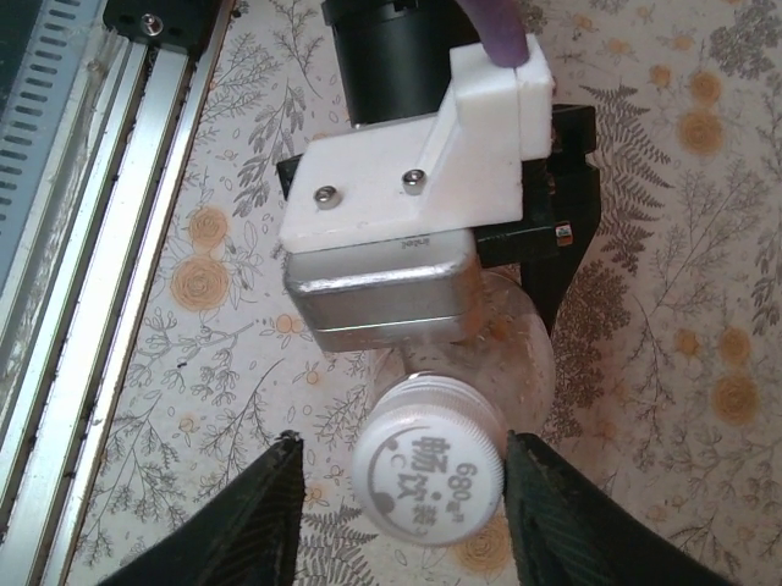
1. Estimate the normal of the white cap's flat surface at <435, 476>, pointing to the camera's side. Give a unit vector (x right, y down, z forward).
x=-0.20, y=0.24, z=-0.95
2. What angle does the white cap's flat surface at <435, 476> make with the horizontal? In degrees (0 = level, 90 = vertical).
28°.
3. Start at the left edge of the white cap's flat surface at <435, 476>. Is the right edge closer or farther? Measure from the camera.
Closer.
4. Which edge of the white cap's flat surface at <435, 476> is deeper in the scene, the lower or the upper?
The lower edge.
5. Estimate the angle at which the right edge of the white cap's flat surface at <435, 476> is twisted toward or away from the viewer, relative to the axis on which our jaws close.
Toward the viewer by 11°.
